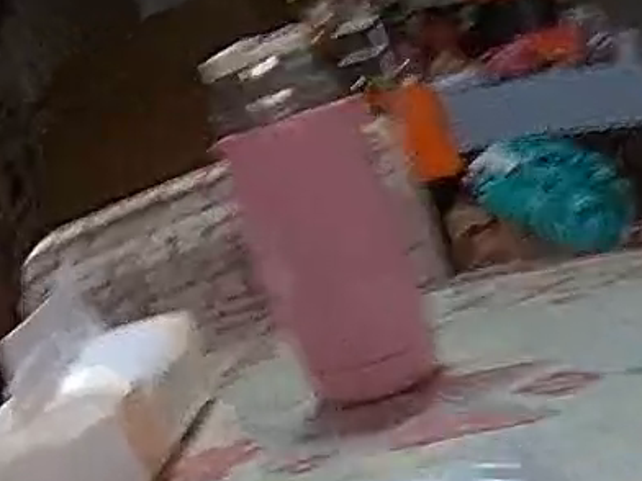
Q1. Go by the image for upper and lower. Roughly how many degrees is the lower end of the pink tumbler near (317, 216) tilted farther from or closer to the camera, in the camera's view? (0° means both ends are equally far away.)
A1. farther from the camera by 5°

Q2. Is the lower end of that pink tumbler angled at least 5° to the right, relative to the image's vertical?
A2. yes

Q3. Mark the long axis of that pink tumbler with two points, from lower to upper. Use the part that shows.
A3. (380, 398) and (252, 38)

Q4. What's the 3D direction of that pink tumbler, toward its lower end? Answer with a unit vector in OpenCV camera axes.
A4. x=0.32, y=0.94, z=0.11

